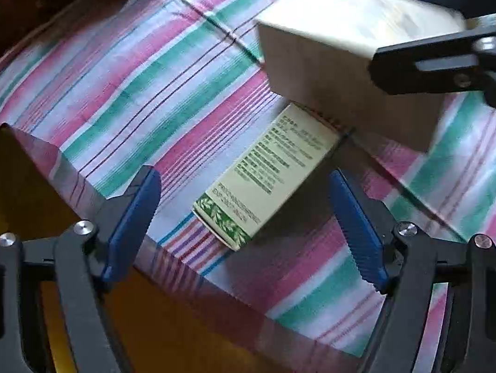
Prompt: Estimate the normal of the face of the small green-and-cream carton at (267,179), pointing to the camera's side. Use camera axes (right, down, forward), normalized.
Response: [-0.19, -0.21, -0.96]

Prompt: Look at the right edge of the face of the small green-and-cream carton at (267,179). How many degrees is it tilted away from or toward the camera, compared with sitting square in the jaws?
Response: 13° toward

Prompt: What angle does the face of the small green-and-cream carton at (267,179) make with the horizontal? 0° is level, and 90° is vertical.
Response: 4°

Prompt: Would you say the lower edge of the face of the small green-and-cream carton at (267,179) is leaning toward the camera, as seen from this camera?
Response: yes

